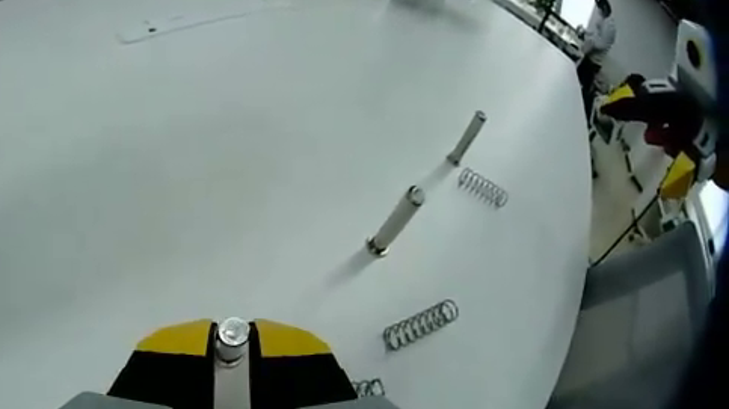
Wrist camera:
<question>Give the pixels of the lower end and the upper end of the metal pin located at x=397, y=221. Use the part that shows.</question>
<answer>x=371, y=252 and x=421, y=188</answer>
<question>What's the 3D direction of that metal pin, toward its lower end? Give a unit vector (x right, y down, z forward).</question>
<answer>[-0.35, 0.58, 0.74]</answer>
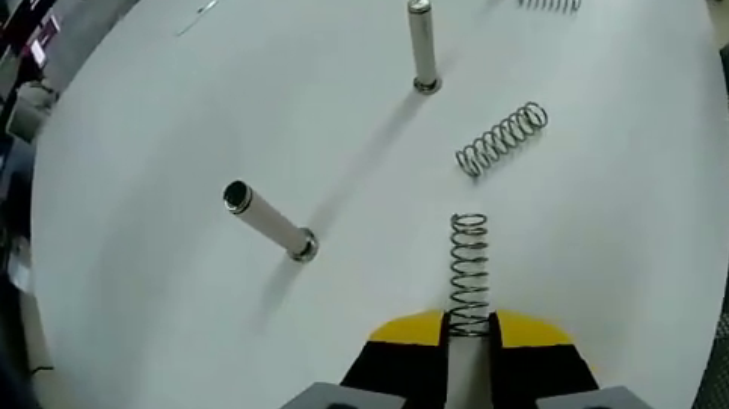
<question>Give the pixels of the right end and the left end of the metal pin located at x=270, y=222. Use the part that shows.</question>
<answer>x=316, y=253 and x=226, y=187</answer>
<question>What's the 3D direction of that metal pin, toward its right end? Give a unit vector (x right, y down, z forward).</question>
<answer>[0.25, 0.38, 0.89]</answer>
